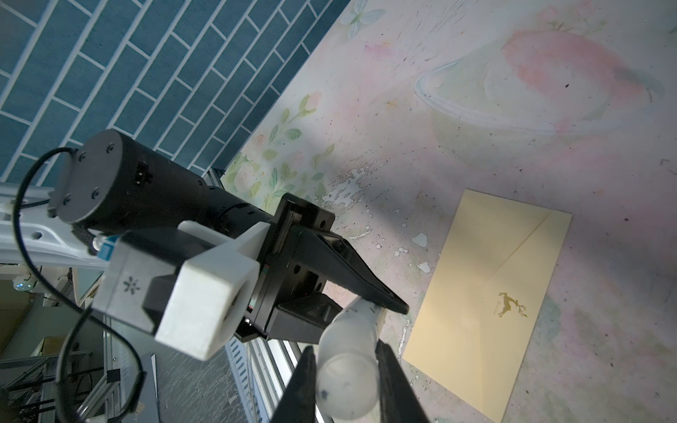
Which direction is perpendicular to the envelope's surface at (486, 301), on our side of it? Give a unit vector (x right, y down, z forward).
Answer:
[-0.51, -0.30, -0.81]
